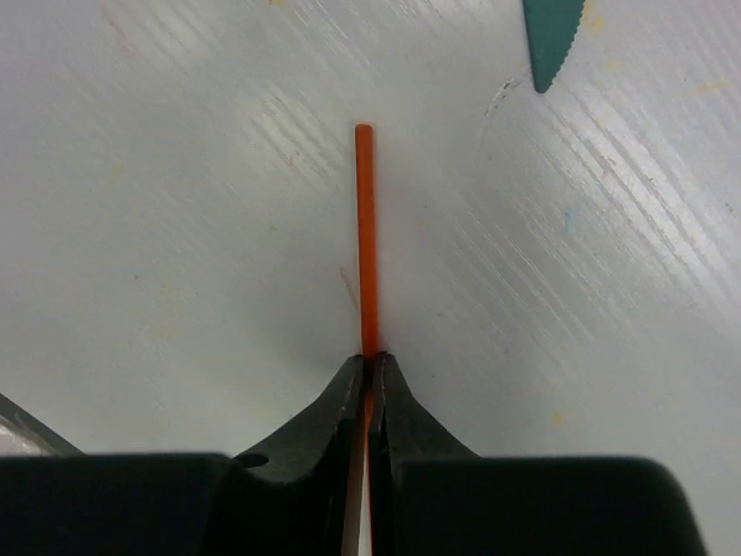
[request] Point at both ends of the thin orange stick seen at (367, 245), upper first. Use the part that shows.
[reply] (364, 124) and (370, 360)
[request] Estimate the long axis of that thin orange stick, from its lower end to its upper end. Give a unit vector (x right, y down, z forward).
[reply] (-0.02, -0.91, -0.41)
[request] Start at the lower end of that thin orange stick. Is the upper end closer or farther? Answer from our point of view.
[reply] closer
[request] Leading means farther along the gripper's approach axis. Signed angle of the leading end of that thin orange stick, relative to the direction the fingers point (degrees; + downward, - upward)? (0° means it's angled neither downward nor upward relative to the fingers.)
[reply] -67
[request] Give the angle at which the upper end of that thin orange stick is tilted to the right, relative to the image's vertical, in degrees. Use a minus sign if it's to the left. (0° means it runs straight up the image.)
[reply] -2
